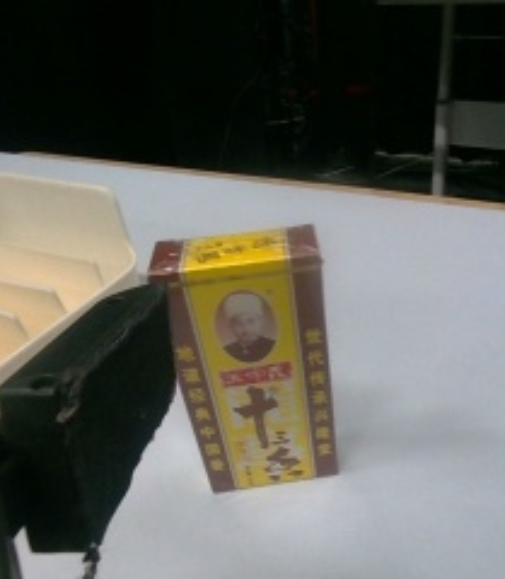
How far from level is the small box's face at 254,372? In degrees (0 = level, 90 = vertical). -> 90 deg.
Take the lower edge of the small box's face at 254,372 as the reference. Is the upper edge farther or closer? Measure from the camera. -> Closer.
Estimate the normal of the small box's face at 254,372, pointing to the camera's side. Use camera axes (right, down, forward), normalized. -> x=0.04, y=0.54, z=-0.84
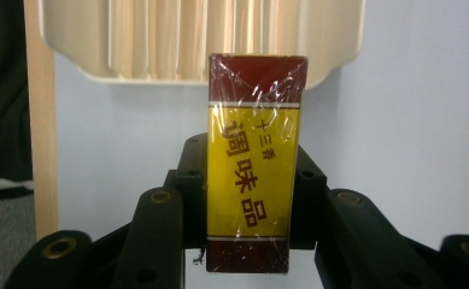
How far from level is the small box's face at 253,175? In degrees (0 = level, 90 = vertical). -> 7 deg.
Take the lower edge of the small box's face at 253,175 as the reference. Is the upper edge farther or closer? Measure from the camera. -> Closer.
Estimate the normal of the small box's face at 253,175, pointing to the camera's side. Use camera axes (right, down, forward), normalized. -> x=0.05, y=0.14, z=-0.99
